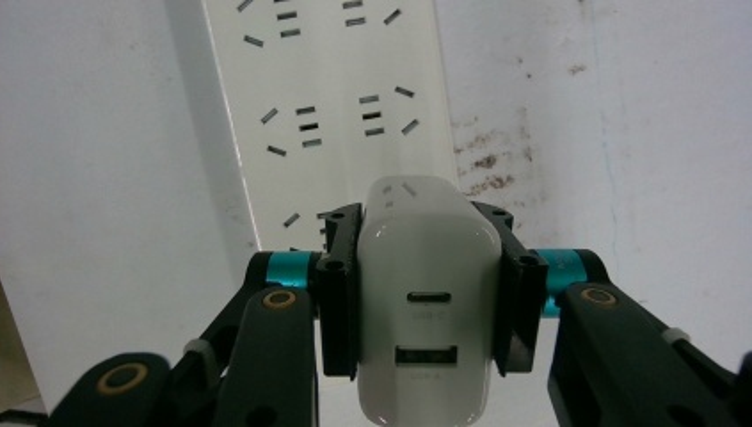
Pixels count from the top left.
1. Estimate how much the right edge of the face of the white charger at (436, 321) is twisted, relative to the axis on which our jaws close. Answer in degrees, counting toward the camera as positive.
-1
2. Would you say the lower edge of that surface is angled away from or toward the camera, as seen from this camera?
away
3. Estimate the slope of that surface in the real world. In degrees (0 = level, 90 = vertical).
3 deg
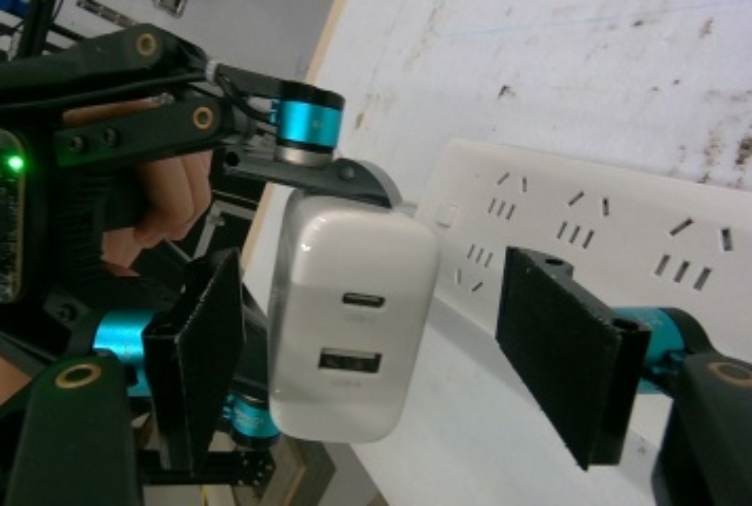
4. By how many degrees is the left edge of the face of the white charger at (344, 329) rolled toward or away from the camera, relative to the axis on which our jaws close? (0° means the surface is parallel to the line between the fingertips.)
away by 1 deg
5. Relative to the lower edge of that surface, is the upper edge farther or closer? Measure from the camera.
closer
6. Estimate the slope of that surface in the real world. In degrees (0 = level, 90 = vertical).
67 deg
